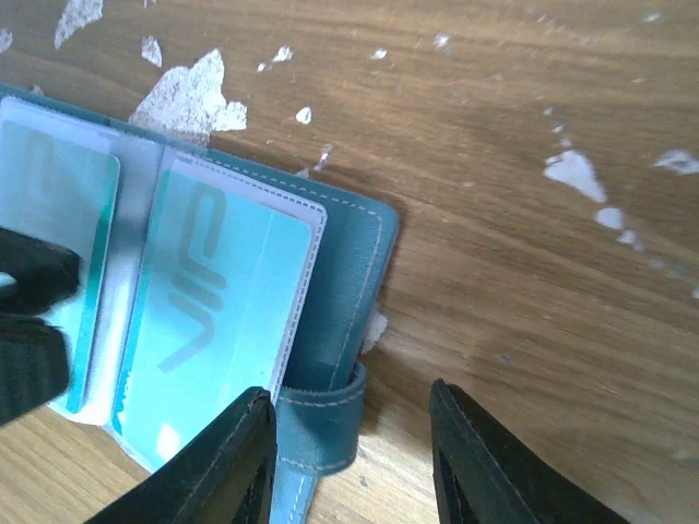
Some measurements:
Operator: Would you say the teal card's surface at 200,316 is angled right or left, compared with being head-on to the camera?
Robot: Left.
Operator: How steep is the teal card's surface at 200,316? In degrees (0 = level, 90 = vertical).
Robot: 6 degrees.
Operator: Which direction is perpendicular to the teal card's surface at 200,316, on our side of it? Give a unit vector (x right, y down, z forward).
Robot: x=-0.47, y=0.04, z=-0.88
